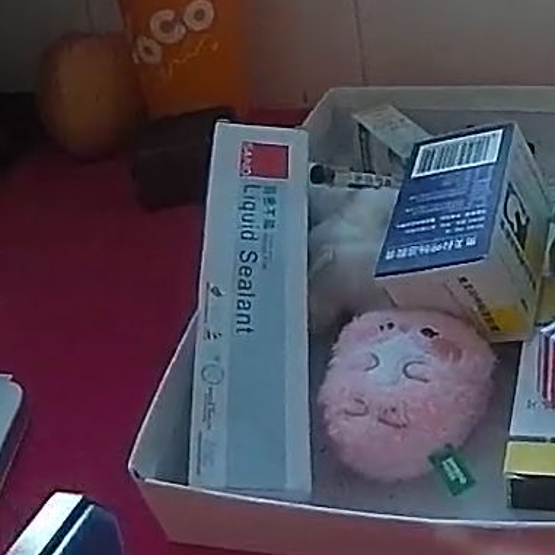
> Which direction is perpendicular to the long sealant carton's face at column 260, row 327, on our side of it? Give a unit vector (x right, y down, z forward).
[0.08, -0.57, -0.82]
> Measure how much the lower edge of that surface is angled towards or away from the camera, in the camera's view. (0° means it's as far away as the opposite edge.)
31° towards
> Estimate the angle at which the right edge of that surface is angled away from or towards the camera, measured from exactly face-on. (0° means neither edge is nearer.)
4° away
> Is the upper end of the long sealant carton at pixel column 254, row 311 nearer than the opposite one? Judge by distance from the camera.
no
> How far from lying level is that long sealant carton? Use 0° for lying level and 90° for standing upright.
19°
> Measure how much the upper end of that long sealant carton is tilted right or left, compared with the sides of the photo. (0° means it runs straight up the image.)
2° right
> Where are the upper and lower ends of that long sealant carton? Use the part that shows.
column 265, row 123 and column 250, row 499
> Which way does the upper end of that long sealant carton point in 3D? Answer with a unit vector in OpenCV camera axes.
[0.03, -0.82, 0.57]
